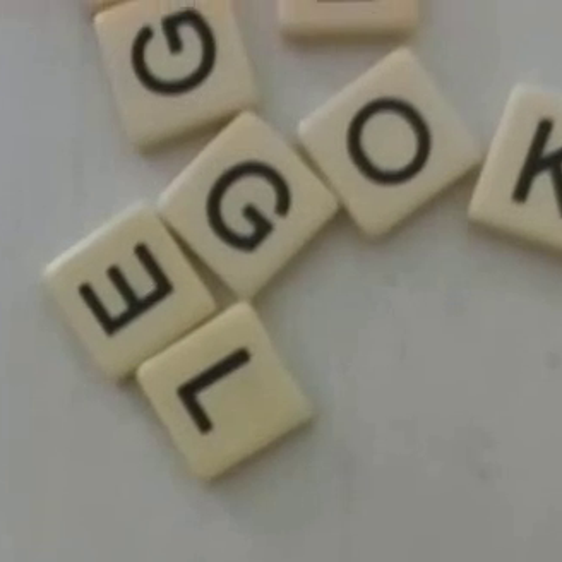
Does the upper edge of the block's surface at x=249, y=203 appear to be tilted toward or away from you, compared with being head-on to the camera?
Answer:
away
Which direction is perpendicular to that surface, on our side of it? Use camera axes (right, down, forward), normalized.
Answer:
[-0.04, -0.16, -0.99]
